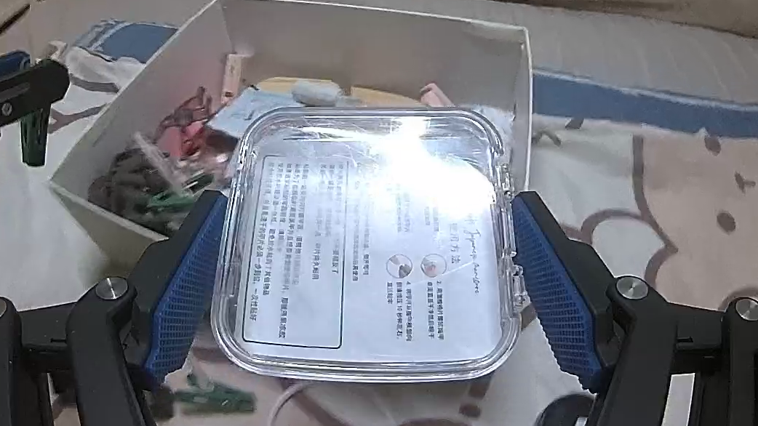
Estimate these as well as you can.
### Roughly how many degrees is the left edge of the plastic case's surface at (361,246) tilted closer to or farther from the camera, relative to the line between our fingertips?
farther by 2°

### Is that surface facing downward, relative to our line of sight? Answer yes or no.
no

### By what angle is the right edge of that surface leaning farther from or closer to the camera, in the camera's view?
closer by 3°

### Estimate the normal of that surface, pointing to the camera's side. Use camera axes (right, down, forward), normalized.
(-0.02, -0.29, -0.96)

